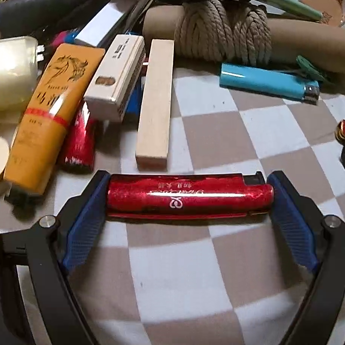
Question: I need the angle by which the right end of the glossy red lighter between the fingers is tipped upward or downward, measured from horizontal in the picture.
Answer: up by 2 degrees

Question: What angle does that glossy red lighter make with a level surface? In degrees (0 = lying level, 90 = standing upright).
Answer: 4 degrees

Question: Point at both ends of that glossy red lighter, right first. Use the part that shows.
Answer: [273, 192] and [107, 196]

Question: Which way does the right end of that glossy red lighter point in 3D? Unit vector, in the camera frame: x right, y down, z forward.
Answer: (1.00, -0.02, -0.06)

